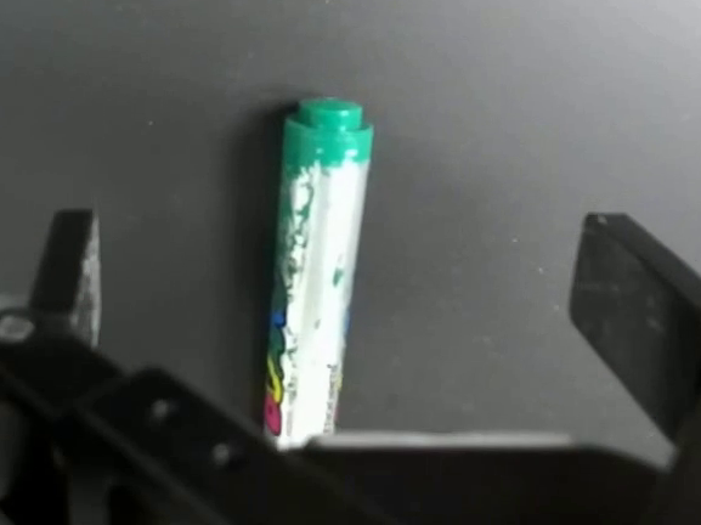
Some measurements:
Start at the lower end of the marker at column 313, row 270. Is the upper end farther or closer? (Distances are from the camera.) closer
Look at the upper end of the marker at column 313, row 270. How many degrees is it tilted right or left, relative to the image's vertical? right by 6 degrees
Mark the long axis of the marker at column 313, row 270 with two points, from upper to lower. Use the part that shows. column 332, row 98 and column 293, row 449
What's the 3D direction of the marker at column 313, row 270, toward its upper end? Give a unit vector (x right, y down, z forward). x=0.12, y=-0.92, z=-0.37
